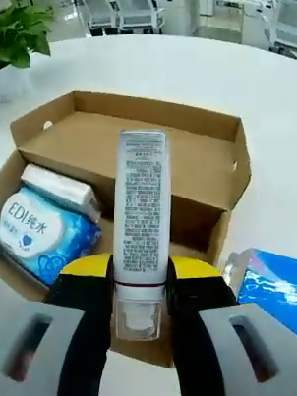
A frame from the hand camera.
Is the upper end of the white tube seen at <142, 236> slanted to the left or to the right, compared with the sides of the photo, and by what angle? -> 1 deg right.
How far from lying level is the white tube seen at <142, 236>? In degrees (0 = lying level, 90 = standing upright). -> 31 deg.
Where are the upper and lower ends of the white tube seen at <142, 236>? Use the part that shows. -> <144, 129> and <138, 341>
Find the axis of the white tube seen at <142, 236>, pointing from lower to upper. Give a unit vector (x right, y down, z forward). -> (0.01, -1.00, -0.04)
